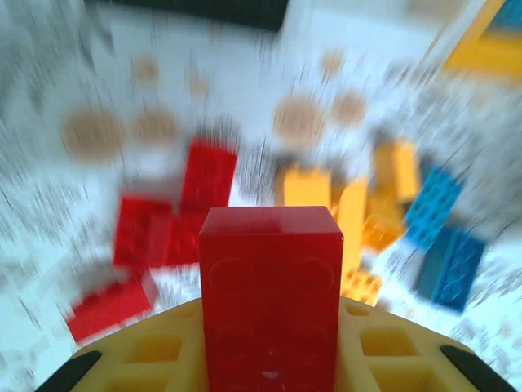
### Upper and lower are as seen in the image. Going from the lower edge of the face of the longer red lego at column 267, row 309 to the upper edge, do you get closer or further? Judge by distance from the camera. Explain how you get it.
Normal (right, down, forward): (0.00, 0.19, -0.98)
Result: closer

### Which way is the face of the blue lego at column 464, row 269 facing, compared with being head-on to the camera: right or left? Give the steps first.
Normal (right, down, forward): (0.13, 0.01, -0.99)
Result: right

